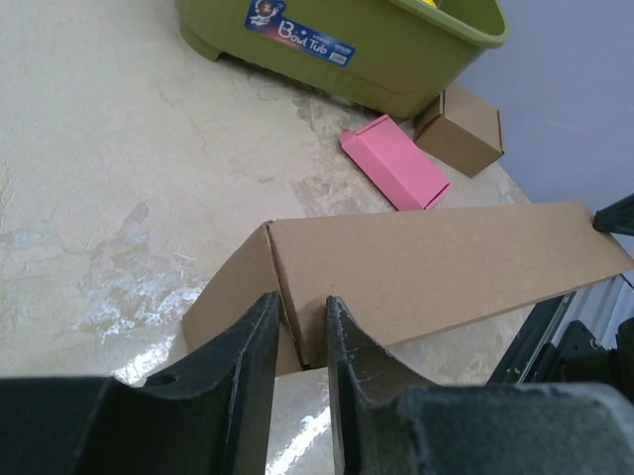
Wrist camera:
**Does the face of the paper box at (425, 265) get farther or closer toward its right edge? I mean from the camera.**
Farther.

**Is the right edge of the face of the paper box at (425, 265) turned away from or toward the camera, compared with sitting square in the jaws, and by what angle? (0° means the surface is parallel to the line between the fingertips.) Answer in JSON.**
{"direction": "away", "degrees": 23}

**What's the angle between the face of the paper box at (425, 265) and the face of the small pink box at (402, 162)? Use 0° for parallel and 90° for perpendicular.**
4 degrees.

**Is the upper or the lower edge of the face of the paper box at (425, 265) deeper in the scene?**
The upper edge.

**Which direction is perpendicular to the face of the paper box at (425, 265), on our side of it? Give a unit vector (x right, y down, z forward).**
[0.39, -0.48, -0.79]

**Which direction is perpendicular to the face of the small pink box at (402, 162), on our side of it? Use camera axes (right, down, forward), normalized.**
[0.44, -0.45, -0.78]

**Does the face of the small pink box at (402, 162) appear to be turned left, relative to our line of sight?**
Nope.

